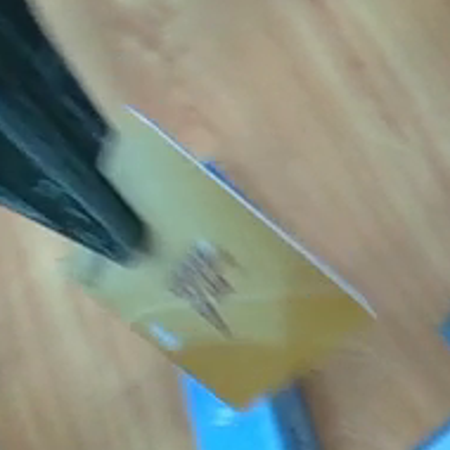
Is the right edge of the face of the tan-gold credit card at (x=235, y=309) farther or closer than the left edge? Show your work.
Normal (right, down, forward): [-0.33, 0.64, -0.69]
Result: Closer
